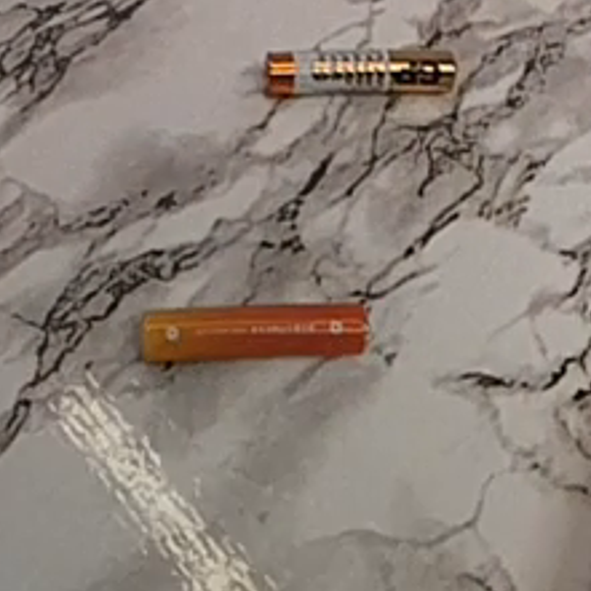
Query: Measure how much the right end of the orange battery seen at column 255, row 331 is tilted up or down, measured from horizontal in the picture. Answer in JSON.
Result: {"direction": "up", "degrees": 2}
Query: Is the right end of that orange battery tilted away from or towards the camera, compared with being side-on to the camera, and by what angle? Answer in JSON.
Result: {"direction": "away", "degrees": 2}
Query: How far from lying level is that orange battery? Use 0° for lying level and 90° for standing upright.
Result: 1 degree
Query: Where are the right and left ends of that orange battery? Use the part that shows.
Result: column 367, row 328 and column 142, row 338
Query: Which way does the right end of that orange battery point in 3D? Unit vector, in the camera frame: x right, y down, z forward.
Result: (1.00, -0.02, 0.08)
